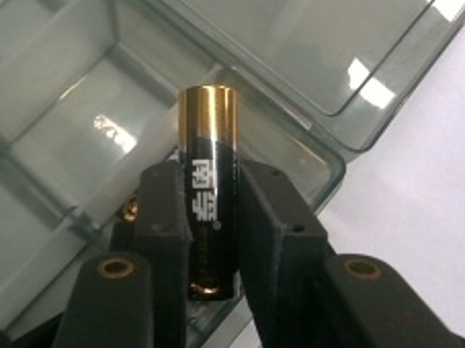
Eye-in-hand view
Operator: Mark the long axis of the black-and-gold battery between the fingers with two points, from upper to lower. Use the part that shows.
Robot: x=207, y=86 and x=214, y=299
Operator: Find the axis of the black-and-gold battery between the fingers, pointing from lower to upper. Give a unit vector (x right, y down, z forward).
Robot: (-0.03, -1.00, 0.05)
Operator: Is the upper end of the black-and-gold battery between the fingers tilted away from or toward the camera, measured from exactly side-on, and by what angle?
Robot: away by 1°
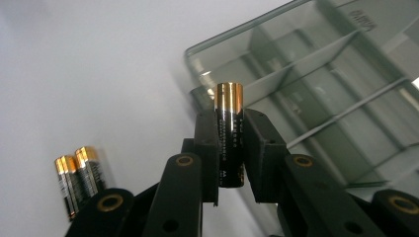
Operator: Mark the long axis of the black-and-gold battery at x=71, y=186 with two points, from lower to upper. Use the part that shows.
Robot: x=78, y=217 and x=63, y=156
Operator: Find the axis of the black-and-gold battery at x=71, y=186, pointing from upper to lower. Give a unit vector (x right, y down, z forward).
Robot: (0.44, 0.84, -0.32)
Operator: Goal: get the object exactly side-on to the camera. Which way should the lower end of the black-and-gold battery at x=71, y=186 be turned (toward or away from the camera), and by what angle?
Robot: turn it away from the camera by 16°
